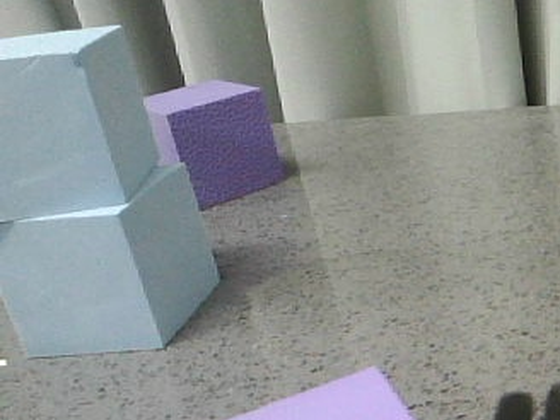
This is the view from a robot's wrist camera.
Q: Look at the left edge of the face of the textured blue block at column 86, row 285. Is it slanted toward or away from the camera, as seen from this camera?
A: Away.
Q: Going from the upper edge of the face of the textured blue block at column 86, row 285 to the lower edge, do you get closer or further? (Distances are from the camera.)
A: Further.
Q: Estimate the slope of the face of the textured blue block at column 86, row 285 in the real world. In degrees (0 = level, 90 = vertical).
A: 89°.
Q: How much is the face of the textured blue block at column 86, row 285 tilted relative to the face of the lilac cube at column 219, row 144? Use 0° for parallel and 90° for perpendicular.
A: 49°.
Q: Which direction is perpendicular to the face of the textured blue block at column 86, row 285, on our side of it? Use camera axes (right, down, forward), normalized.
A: [-0.31, 0.37, -0.88]
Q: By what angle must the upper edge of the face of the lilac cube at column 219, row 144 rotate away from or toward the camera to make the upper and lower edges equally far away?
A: Turn it 7° away from the camera.
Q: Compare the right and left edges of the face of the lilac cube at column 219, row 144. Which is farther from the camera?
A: Right.
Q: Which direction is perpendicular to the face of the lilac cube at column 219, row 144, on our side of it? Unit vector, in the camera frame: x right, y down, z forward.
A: [0.49, 0.17, -0.85]
